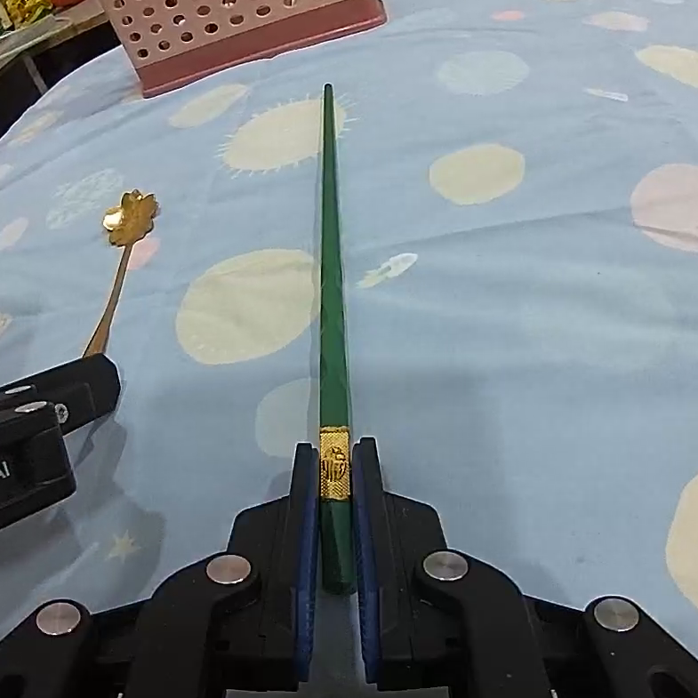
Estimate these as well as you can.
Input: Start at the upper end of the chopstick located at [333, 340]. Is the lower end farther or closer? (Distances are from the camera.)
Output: Closer
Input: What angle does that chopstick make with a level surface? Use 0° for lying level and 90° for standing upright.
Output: 1°
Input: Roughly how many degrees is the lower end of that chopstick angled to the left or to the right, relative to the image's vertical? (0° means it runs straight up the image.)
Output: Right by 2°
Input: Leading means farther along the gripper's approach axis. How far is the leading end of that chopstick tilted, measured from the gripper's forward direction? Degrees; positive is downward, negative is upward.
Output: -32
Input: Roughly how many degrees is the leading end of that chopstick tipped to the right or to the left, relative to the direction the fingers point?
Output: Left by 2°
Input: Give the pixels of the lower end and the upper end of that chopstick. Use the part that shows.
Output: [340, 595] and [326, 84]
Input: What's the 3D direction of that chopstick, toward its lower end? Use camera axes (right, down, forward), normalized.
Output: (0.04, 0.75, -0.66)
